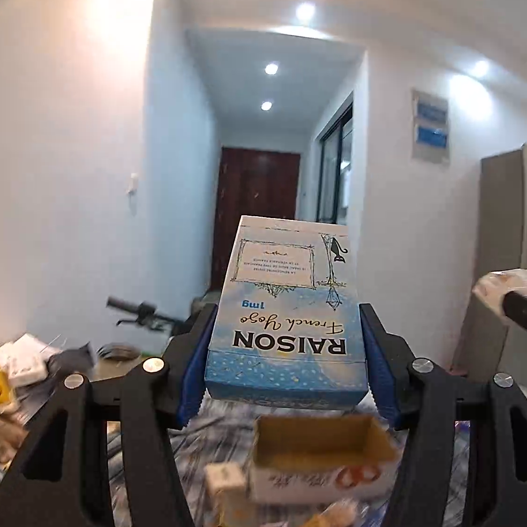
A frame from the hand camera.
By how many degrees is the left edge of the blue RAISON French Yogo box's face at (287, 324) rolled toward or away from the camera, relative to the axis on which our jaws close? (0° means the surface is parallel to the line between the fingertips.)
5 degrees toward
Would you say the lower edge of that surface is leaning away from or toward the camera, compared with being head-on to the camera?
toward
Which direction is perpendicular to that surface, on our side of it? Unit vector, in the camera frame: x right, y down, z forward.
[0.03, -0.69, -0.72]
